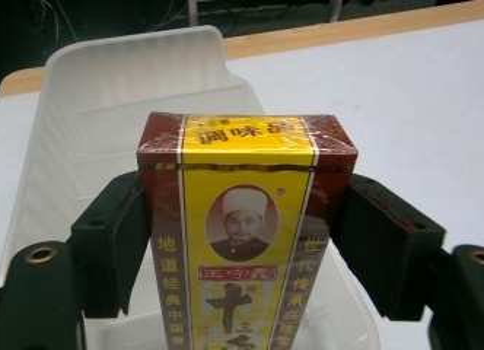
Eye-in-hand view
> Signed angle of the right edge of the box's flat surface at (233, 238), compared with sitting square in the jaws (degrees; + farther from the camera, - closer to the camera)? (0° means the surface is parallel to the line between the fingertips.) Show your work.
Normal (right, down, forward): x=0.09, y=0.47, z=-0.88
Line between the fingertips: x=1.00, y=0.00, z=0.10
Result: 0
